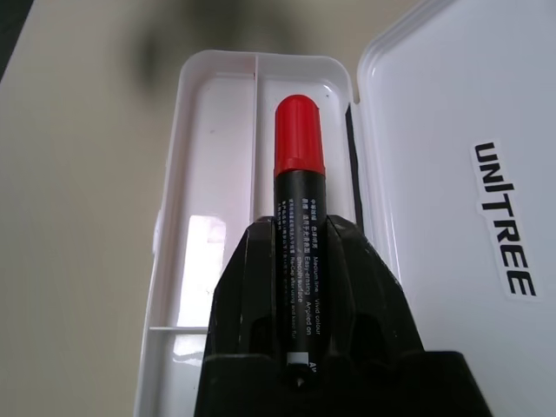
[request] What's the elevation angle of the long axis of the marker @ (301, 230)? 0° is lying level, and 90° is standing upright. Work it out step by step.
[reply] Ends: lower (306, 372); upper (295, 95)
Axis, upper to lower (right, down, forward): [0.01, 0.93, -0.37]
Up: [0.01, -0.38, -0.93]
Result: 1 degree
